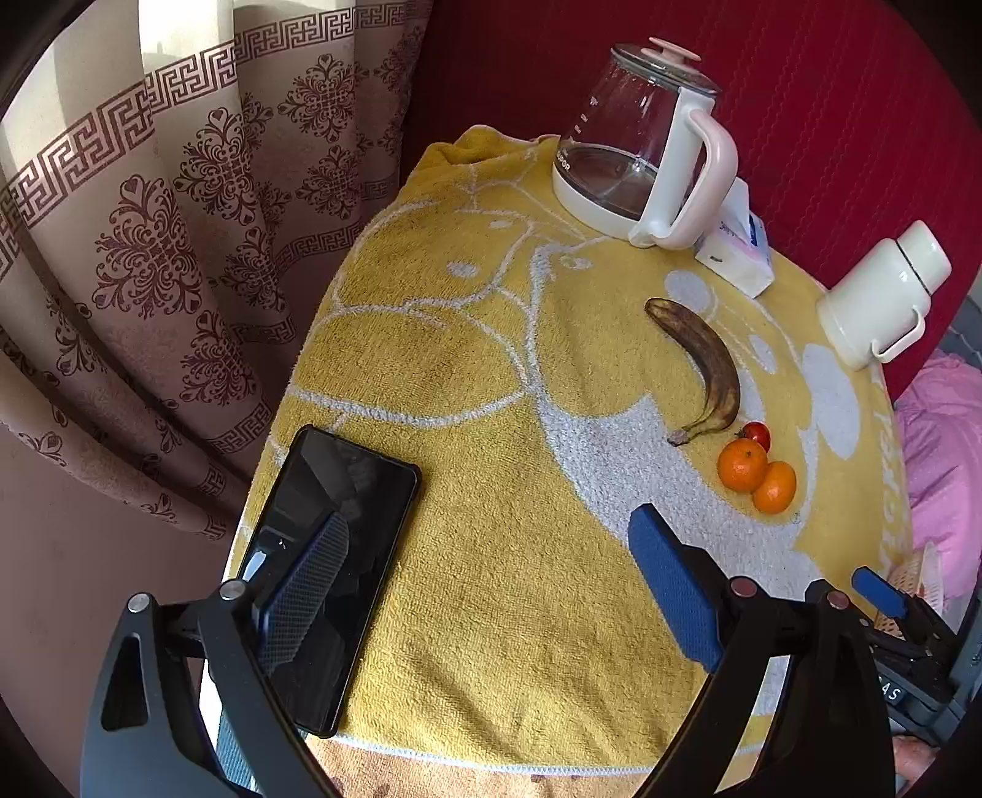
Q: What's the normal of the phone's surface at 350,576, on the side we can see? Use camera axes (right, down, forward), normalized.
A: [0.19, -0.45, -0.87]
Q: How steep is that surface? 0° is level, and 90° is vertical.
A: 2 degrees.
